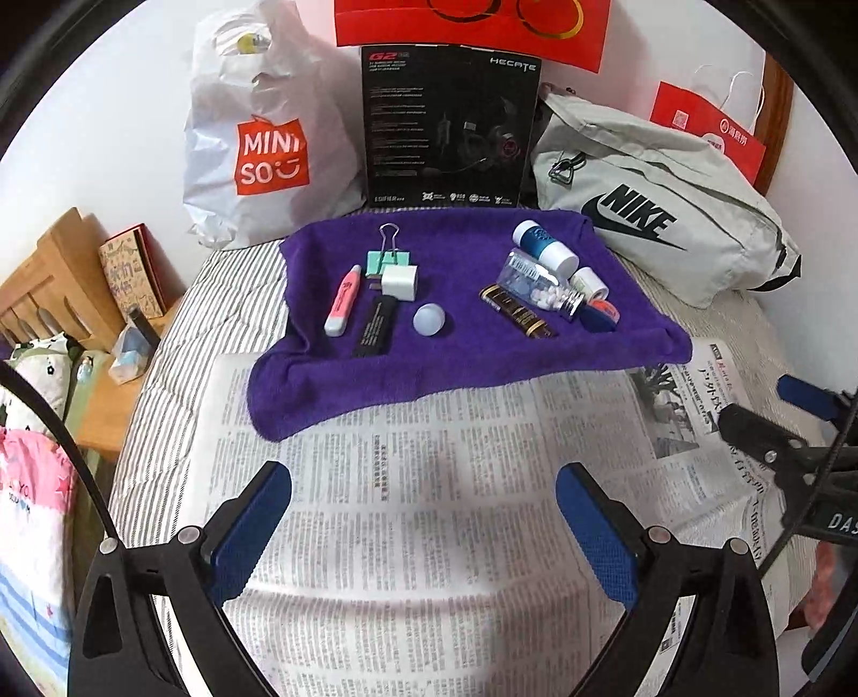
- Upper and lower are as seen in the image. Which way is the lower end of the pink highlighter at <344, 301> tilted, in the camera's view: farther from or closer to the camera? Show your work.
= Ends: lower <331, 337>; upper <358, 265>
Axis, upper to lower (right, down, forward): (-0.09, 0.77, -0.63)
Result: closer to the camera
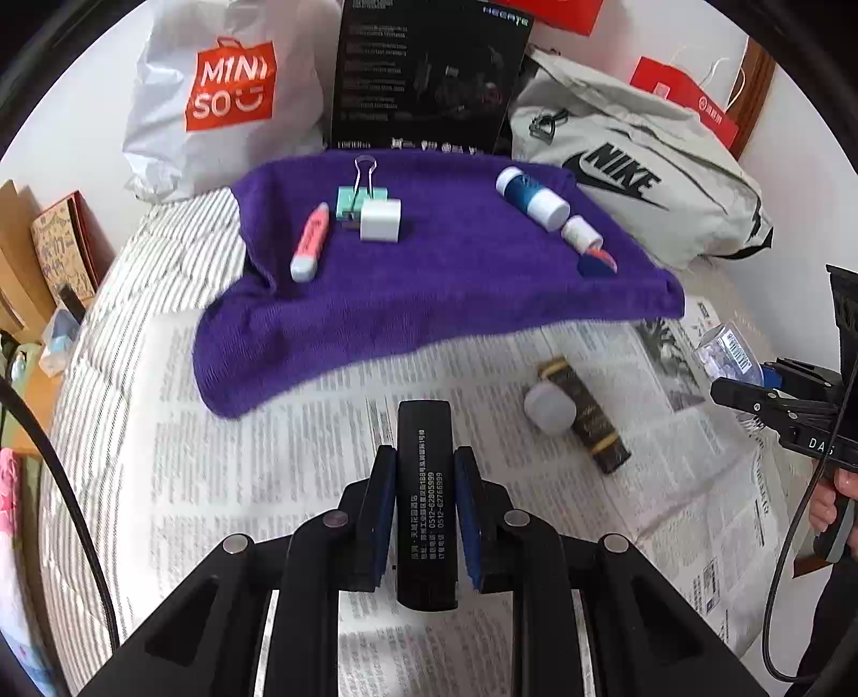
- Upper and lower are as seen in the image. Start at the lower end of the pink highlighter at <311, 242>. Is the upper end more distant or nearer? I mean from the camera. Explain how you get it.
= Ends: upper <324, 203>; lower <298, 283>
Axis, lower to upper (right, down, forward): (-0.06, -0.82, 0.57)
Result: more distant
